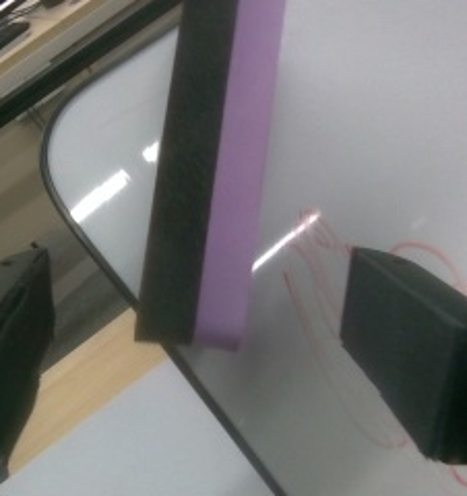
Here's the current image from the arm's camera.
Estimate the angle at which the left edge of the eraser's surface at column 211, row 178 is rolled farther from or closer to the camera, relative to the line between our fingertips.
2° farther.
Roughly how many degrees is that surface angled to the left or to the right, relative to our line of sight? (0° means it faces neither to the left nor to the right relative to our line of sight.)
5° right.
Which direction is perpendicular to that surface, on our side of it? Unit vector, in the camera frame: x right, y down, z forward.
x=0.13, y=-0.01, z=-0.99
